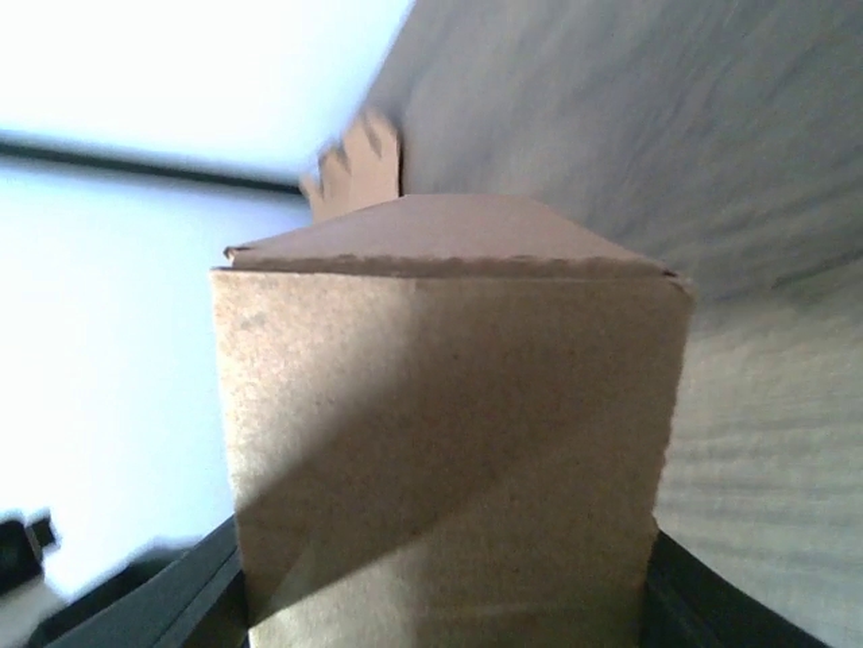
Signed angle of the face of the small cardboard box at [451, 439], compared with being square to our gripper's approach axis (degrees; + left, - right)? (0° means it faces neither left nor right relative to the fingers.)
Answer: 3
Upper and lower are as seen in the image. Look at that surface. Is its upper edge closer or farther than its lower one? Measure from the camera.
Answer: closer
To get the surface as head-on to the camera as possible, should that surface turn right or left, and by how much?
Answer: turn it 2° right
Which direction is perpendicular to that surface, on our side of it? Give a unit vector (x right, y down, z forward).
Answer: x=-0.06, y=0.28, z=-0.96
